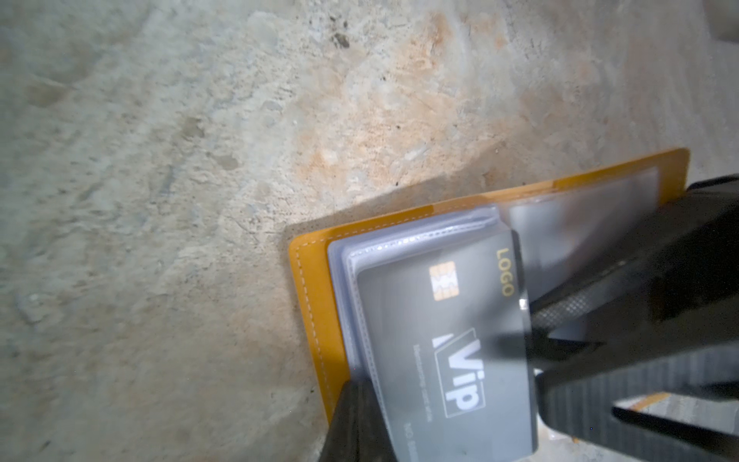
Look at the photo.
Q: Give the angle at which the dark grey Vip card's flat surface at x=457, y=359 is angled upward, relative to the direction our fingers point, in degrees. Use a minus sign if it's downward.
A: 18
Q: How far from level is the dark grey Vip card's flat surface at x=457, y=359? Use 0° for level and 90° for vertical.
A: 15 deg.
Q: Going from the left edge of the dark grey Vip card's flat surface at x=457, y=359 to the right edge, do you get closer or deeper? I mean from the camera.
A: Deeper.
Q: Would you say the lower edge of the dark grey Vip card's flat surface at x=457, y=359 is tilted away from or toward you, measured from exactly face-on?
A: Away.
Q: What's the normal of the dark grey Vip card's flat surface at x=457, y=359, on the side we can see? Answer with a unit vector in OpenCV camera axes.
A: (0.15, 0.09, -0.98)
